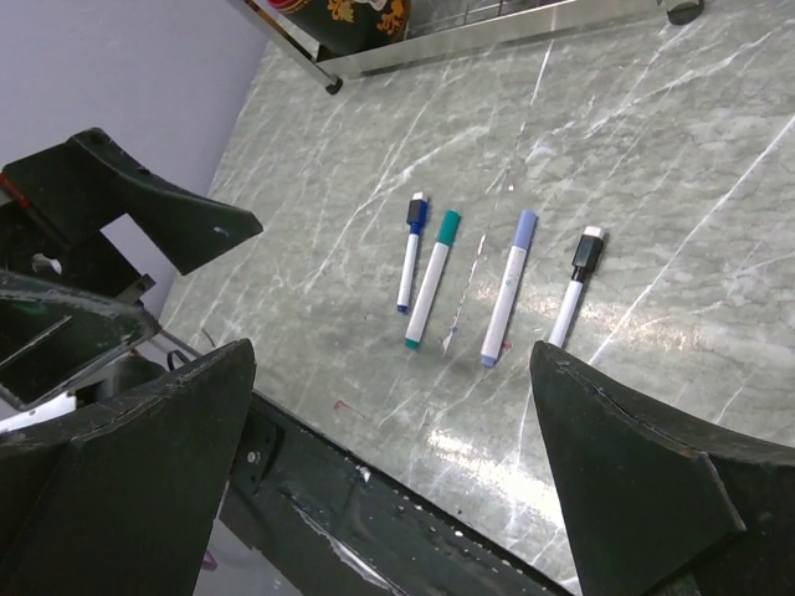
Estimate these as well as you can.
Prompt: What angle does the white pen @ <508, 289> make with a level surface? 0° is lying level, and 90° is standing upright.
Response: 1°

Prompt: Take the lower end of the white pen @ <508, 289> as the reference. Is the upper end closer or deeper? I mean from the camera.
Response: Deeper

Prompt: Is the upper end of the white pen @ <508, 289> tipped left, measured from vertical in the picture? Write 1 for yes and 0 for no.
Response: 0

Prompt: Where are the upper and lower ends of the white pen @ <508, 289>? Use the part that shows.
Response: <530, 210> and <486, 366>

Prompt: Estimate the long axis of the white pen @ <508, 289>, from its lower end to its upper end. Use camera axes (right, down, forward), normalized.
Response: [0.29, -0.95, 0.08]

